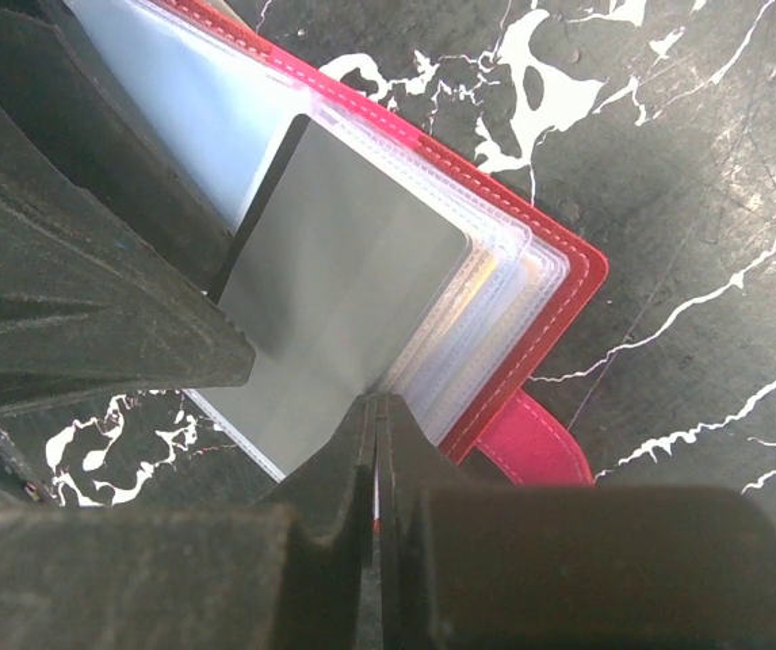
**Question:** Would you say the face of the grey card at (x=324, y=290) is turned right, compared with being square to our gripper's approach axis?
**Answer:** no

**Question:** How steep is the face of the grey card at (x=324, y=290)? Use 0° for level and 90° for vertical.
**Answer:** 2°

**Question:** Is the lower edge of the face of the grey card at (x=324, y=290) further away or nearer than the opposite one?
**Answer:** further away

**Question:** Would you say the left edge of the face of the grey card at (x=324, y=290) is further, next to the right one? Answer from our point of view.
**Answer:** yes

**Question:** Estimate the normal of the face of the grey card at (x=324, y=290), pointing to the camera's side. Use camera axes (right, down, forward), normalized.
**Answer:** x=-0.37, y=0.20, z=-0.91

